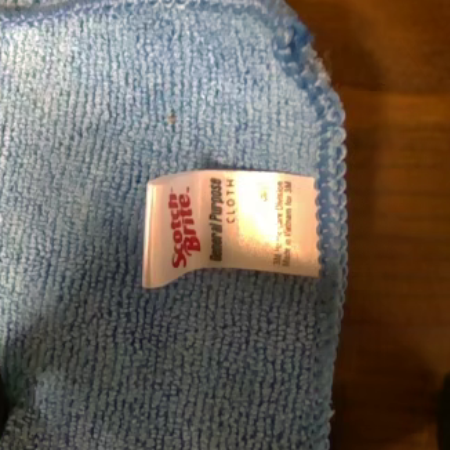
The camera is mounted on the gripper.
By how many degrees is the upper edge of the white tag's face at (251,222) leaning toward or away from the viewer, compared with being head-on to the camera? 7 degrees toward the viewer
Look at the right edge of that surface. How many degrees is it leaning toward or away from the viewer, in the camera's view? 1 degree toward the viewer
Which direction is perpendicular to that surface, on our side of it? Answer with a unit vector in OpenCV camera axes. x=-0.07, y=0.13, z=-0.99
